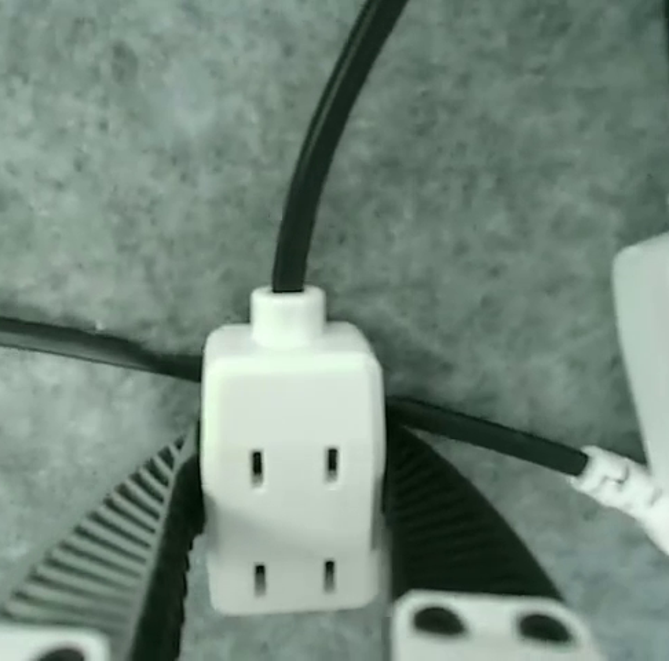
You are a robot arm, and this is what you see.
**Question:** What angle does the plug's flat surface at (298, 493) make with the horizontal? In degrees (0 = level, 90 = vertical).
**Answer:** 8 degrees

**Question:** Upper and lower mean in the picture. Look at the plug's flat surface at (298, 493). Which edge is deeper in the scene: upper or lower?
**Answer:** The lower edge

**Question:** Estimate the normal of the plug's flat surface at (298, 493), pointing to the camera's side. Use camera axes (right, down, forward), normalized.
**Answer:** [0.07, 0.25, -0.97]

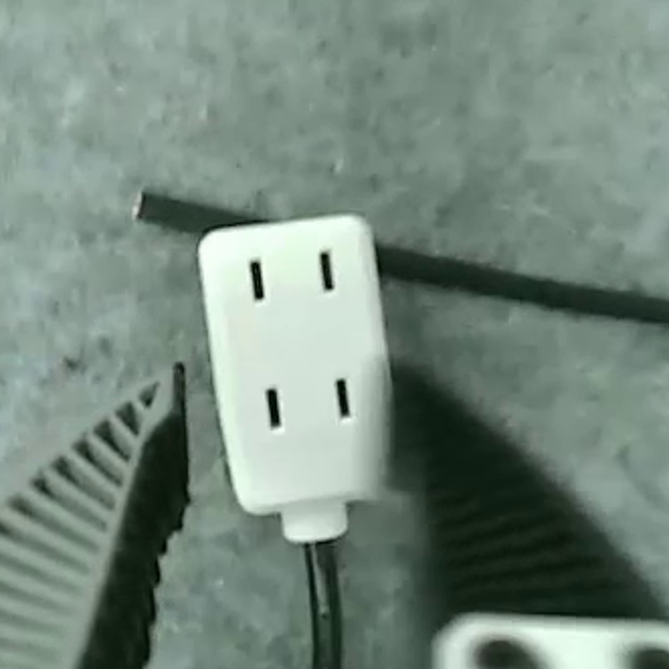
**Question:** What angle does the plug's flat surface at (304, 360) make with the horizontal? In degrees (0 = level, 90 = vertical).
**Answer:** 4 degrees

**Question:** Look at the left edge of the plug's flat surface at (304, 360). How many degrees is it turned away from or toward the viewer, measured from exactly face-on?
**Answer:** 6 degrees toward the viewer

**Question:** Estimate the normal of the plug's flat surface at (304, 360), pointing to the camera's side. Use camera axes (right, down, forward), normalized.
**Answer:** [0.14, -0.01, -0.99]

